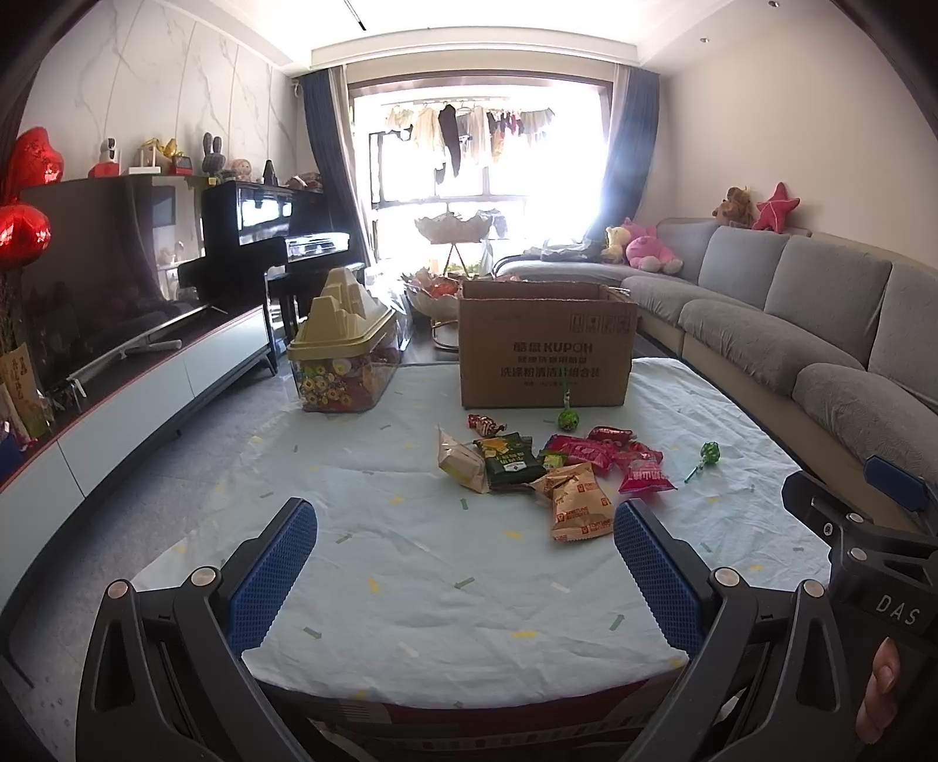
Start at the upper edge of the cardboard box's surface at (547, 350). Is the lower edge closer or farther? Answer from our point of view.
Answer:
Farther
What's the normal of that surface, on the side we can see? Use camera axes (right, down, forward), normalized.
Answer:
x=-0.02, y=0.43, z=-0.90
